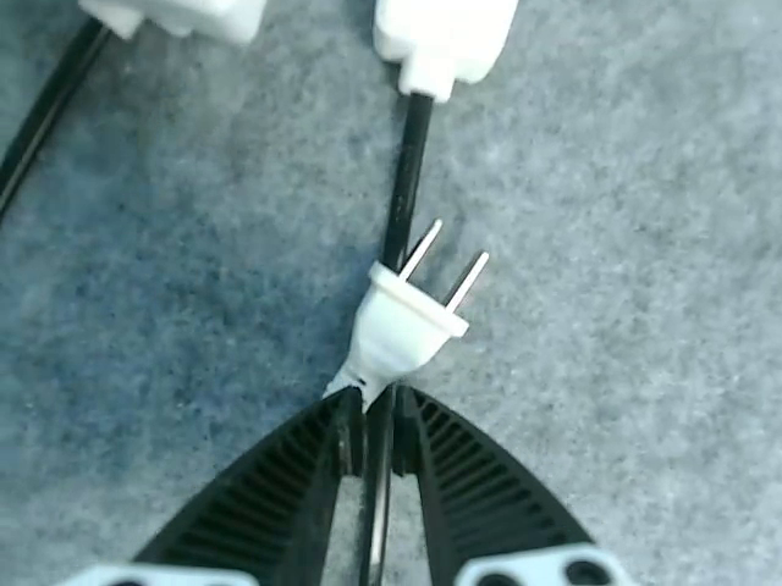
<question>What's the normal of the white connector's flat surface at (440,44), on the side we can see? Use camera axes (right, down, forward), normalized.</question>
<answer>[-0.04, 0.33, -0.94]</answer>
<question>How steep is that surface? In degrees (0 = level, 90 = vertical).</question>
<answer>17°</answer>
